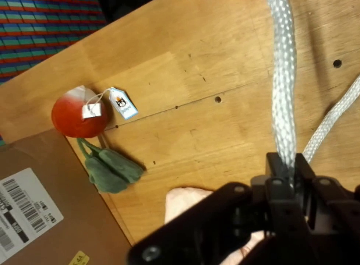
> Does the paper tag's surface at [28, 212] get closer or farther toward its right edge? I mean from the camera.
Farther
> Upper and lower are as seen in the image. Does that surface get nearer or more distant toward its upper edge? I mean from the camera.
More distant
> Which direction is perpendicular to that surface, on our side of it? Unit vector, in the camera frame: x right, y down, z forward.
(0.74, -0.37, -0.56)
